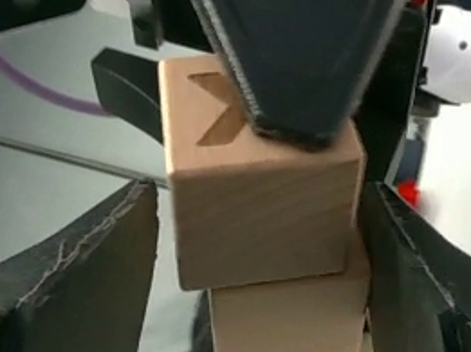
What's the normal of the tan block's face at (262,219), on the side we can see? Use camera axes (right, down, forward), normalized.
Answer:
x=0.06, y=0.70, z=-0.72
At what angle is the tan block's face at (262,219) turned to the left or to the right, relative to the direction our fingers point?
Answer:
to the right by 7°
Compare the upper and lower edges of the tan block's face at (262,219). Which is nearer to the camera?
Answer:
the upper edge
